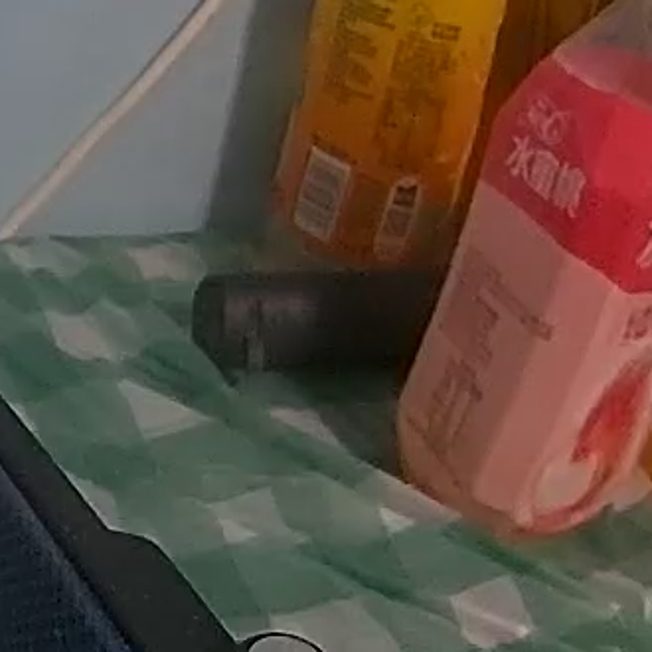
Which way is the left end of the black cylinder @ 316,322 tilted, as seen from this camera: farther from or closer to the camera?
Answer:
closer
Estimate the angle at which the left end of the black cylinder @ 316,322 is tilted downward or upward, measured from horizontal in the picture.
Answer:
1 degree down
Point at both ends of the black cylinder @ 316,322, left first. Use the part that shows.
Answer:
189,324 and 441,319
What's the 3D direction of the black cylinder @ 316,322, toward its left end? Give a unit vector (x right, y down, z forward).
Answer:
[-0.84, -0.01, -0.54]
